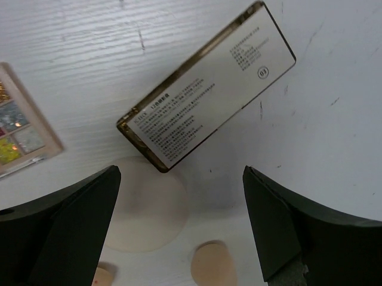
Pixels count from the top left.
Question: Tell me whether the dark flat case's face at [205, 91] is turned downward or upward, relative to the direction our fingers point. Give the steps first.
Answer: Normal (right, down, forward): x=0.18, y=0.29, z=-0.94
Fingers: x=0.01, y=-0.77, z=0.64
Result: Upward

